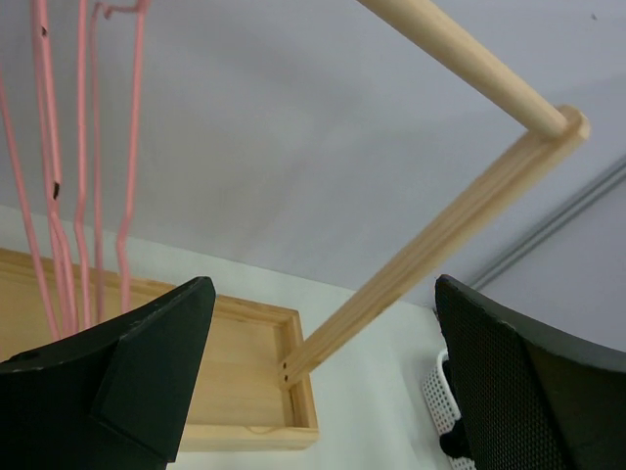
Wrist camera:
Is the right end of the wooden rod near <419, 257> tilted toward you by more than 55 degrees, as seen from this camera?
No

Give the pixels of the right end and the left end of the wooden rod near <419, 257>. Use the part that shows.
<580, 113> and <280, 381>

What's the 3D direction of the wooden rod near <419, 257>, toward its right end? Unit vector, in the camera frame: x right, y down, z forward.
x=0.55, y=-0.65, z=-0.53

